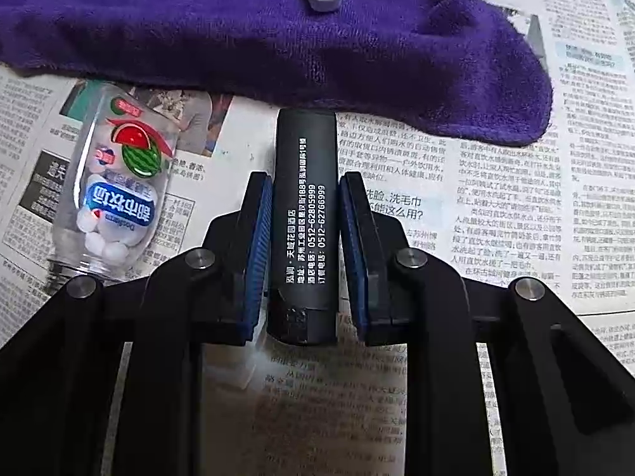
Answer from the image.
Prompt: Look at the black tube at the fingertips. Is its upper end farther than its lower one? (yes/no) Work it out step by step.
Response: Ends: upper (x=311, y=109); lower (x=300, y=345)
Axis, lower to upper (right, down, forward): [0.03, -0.98, 0.20]
Result: Yes.

